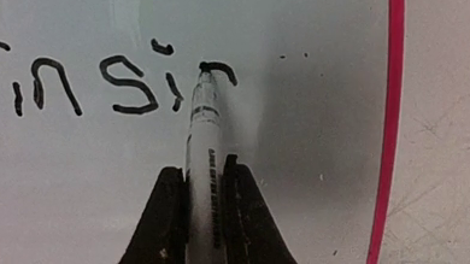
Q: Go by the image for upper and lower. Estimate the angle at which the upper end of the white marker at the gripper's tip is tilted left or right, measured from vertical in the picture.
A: 0°
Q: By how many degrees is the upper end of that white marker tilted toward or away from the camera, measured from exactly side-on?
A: away from the camera by 58°
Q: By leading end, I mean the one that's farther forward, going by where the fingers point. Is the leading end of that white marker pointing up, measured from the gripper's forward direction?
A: no
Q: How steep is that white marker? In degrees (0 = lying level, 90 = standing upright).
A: 31°
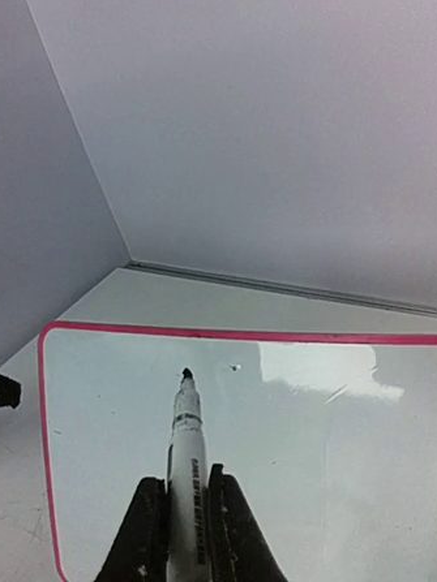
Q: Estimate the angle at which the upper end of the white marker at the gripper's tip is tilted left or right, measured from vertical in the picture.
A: right by 1°
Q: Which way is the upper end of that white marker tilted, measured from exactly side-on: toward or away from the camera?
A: away from the camera
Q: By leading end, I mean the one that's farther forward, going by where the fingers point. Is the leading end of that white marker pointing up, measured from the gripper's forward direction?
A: no
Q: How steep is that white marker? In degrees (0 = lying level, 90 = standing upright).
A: 14°
